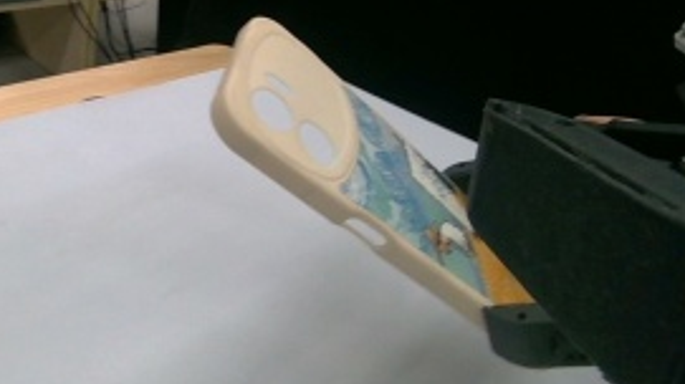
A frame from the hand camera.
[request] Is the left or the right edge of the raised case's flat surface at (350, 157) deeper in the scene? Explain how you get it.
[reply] Normal (right, down, forward): x=0.70, y=-0.49, z=-0.51
Result: right
